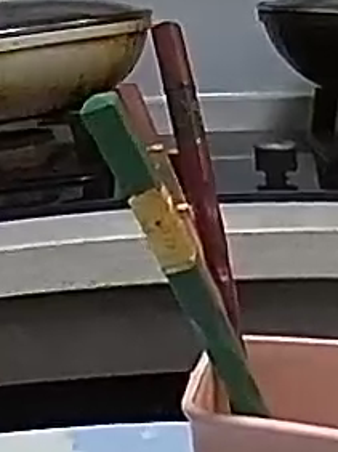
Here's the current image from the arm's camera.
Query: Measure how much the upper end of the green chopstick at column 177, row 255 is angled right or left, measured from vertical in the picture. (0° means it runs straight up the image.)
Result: left by 27°
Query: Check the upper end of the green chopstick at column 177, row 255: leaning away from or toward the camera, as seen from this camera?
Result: toward
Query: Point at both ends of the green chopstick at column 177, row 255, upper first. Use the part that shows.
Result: column 93, row 95 and column 256, row 419
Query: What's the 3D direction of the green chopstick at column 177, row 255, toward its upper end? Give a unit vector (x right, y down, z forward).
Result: [-0.38, -0.82, -0.43]
